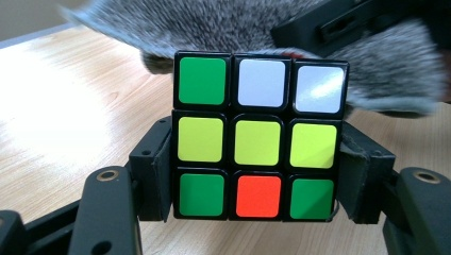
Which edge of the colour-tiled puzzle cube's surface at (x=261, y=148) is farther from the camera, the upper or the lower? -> lower
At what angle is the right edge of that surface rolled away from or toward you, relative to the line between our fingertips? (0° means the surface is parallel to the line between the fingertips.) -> toward by 2 deg
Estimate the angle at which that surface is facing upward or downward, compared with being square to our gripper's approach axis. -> up by 10 deg
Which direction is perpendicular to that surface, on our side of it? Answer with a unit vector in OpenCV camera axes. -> x=-0.03, y=0.12, z=-0.99
